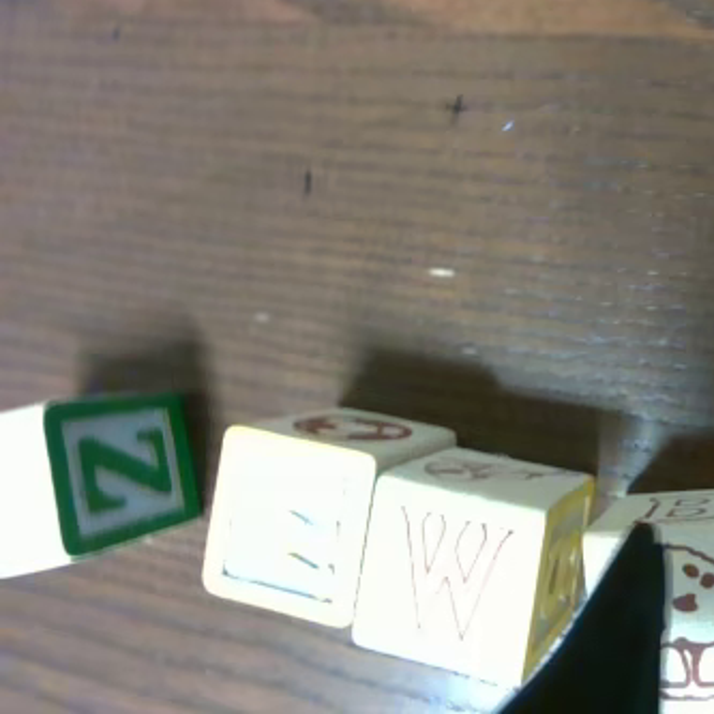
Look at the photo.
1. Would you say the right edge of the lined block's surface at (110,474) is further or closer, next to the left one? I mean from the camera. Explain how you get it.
Normal (right, down, forward): x=0.81, y=-0.21, z=-0.55
Result: further
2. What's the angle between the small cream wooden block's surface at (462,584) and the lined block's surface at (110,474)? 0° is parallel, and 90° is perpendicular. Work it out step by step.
Normal (right, down, forward): x=-0.55, y=0.02, z=-0.83
Other normal: x=0.81, y=-0.21, z=-0.55
Result: 90 deg
